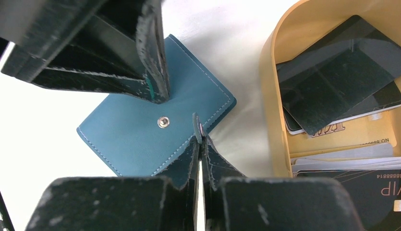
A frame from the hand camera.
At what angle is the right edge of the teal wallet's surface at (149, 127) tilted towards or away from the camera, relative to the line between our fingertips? Towards by 2 degrees.
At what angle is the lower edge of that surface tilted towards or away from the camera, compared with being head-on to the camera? Towards by 3 degrees.
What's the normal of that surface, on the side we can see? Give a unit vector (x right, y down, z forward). x=-0.05, y=-0.10, z=-0.99
